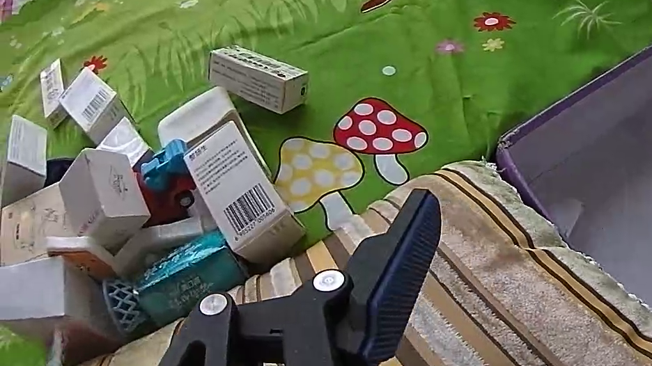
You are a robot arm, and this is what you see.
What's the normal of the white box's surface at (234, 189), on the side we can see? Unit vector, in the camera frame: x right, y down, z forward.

(-0.18, -0.36, -0.91)

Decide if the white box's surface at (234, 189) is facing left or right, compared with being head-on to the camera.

left

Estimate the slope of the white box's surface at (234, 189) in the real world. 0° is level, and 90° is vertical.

8 degrees

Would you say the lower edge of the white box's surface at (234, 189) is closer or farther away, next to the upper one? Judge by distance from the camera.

closer

